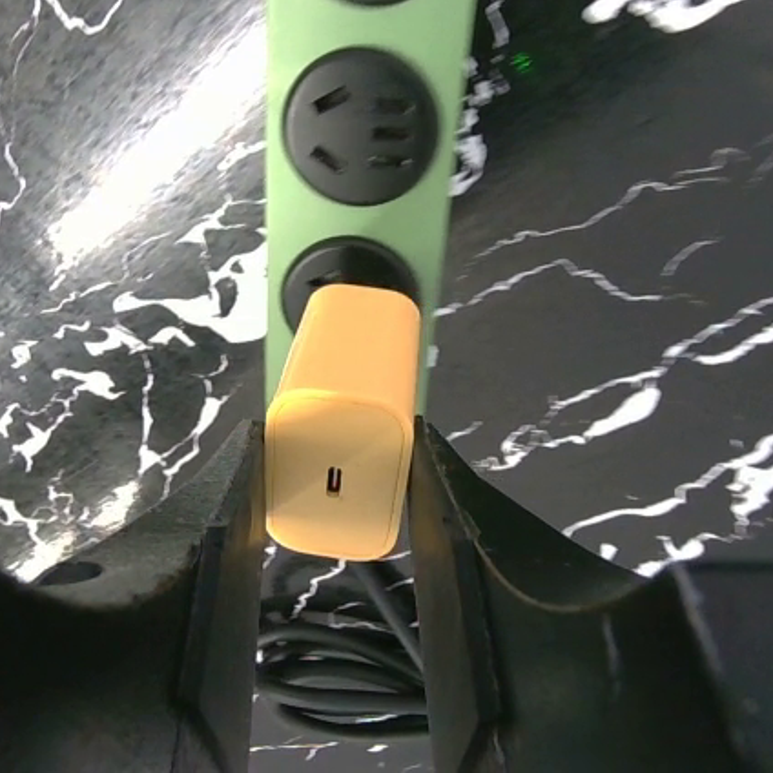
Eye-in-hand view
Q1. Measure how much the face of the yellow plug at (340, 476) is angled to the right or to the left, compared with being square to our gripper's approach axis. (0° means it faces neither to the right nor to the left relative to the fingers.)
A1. 8 deg to the left

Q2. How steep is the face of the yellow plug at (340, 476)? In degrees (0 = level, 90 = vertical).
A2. 5 deg

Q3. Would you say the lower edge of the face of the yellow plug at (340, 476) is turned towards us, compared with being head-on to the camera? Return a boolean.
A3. false

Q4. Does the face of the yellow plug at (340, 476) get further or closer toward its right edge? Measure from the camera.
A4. closer

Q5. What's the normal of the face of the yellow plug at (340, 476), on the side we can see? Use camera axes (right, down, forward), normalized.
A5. (-0.08, 0.49, -0.87)

